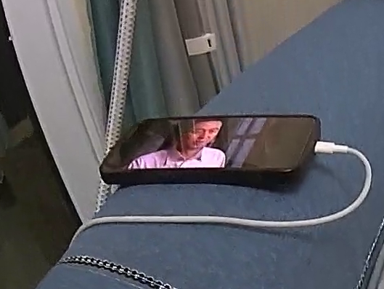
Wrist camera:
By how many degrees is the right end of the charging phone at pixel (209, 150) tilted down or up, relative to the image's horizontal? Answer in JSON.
{"direction": "up", "degrees": 2}

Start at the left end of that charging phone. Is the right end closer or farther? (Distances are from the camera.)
closer

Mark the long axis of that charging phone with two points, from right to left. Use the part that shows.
(319, 148) and (100, 156)

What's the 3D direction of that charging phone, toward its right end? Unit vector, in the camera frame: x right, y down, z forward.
[0.93, -0.01, -0.38]

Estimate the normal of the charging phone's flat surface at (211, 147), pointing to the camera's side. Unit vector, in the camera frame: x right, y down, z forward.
[-0.21, -0.85, -0.49]

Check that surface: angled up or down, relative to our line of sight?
up

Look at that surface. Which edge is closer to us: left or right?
right

